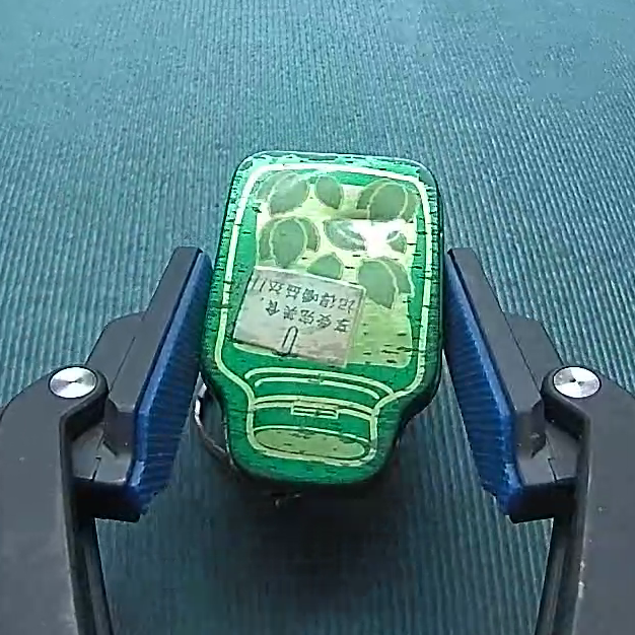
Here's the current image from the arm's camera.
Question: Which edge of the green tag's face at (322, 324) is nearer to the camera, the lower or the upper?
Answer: The lower edge

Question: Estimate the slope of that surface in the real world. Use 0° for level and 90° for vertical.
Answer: 9 degrees

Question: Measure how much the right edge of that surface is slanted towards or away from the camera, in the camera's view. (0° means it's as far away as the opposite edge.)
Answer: 0 degrees

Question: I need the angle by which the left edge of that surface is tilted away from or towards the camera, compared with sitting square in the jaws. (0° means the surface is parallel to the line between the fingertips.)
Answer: Away from the camera by 1 degree

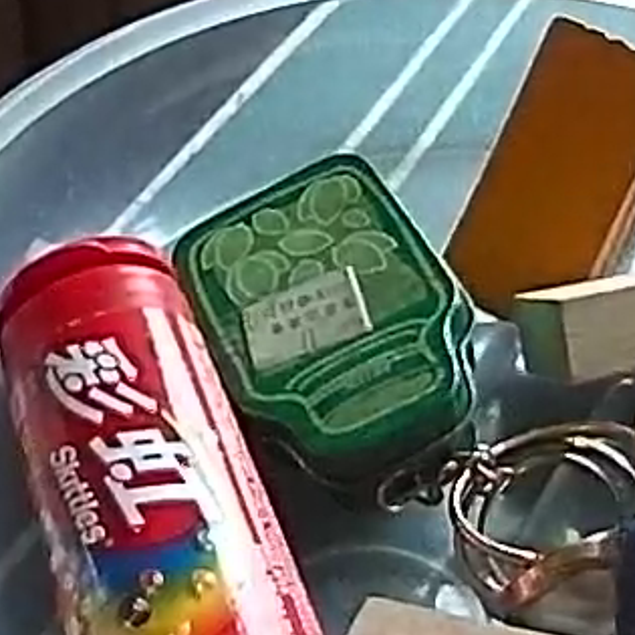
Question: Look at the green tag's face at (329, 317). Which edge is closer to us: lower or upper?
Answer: The lower edge

